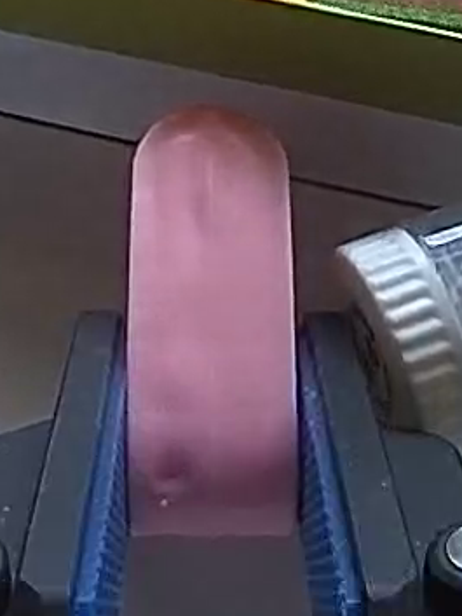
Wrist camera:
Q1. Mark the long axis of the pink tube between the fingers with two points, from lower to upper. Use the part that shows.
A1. (206, 540) and (215, 107)

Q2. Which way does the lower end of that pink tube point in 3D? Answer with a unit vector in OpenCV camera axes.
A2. [-0.01, 0.96, -0.26]

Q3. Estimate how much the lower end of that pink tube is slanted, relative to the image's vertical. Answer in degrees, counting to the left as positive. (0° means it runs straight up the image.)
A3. 1

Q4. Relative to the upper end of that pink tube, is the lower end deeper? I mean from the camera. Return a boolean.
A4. false

